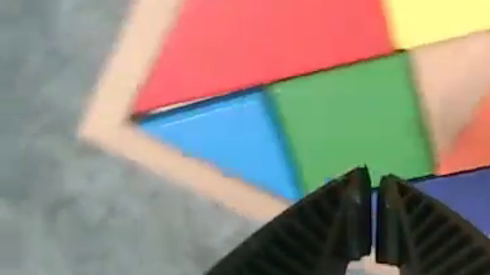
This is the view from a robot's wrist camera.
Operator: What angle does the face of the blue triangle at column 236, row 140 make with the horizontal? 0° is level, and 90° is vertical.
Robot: 1 degree
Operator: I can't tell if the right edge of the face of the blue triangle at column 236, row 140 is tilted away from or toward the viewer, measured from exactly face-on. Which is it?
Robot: toward the viewer
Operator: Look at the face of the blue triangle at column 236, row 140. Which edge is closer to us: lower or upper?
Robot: the upper edge
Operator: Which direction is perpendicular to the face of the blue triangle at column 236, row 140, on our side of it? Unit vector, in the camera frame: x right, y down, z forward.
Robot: (-0.21, 0.46, -0.87)
